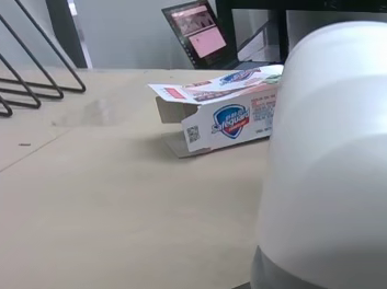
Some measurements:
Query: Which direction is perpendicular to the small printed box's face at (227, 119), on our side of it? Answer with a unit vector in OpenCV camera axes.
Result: (0.42, 0.22, -0.88)
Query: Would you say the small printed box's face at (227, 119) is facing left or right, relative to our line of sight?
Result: Right.
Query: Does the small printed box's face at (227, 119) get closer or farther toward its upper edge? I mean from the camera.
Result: Closer.
